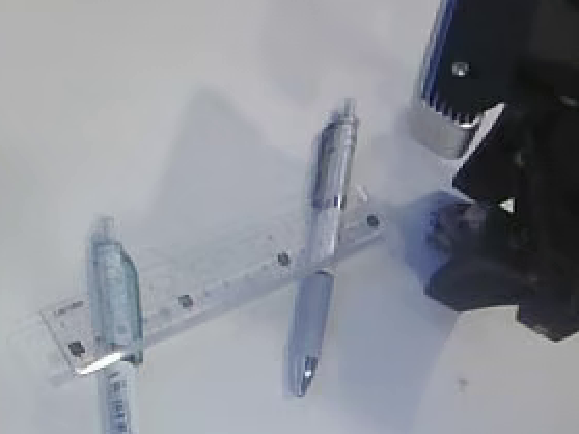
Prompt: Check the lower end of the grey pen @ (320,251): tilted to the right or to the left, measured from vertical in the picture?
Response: To the left.

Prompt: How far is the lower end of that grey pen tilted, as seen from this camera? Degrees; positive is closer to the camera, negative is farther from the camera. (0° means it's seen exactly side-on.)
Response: 32

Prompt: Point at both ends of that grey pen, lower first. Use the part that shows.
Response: (298,395) and (343,99)

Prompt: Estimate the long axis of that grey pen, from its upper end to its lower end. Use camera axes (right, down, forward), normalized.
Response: x=-0.13, y=0.83, z=-0.54

